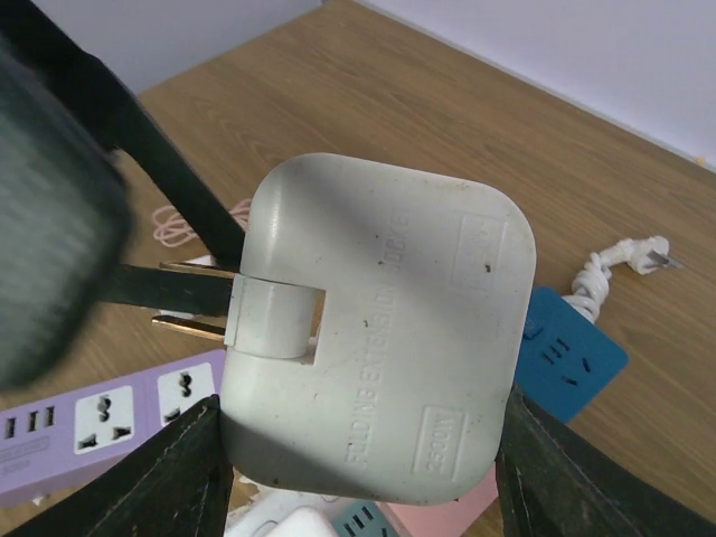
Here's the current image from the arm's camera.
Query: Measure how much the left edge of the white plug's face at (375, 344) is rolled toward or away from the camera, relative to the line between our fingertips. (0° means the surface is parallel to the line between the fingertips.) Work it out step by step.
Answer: Normal (right, down, forward): x=0.06, y=0.05, z=-1.00
Line between the fingertips: x=1.00, y=-0.01, z=-0.01
Result: 4 degrees toward
